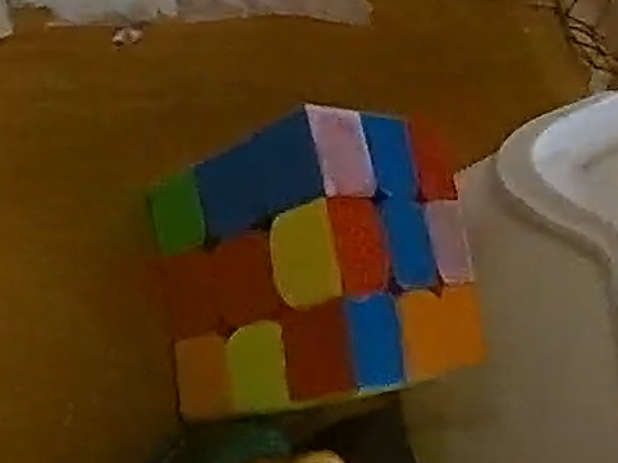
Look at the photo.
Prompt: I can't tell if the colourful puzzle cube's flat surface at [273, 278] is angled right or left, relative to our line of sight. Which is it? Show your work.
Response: Normal (right, down, forward): x=-0.64, y=0.03, z=-0.77
Result: Left

